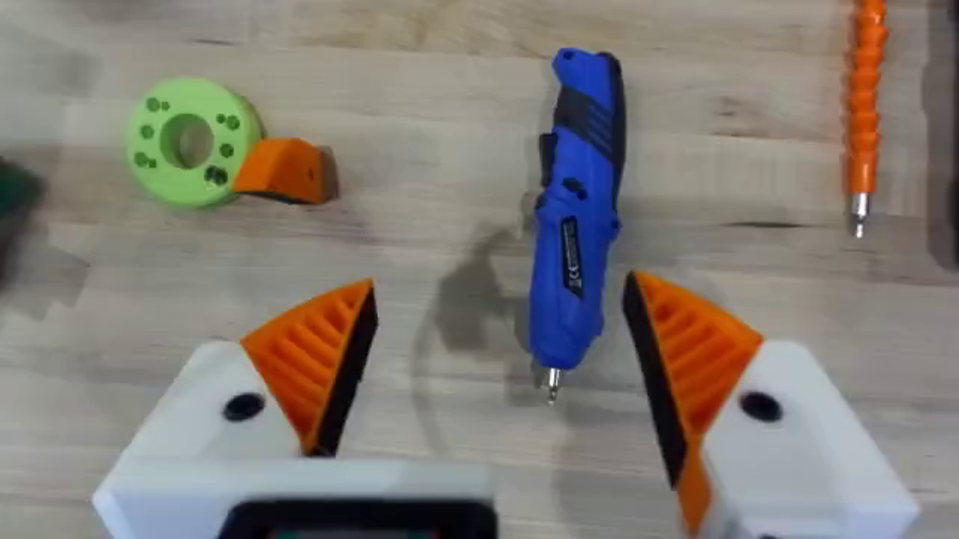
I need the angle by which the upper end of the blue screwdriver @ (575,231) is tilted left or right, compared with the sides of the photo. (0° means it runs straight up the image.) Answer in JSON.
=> {"direction": "right", "degrees": 8}
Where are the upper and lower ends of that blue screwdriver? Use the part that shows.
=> (601,50) and (551,403)
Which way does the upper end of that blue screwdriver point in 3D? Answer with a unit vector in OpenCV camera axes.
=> [0.14, -0.99, 0.01]
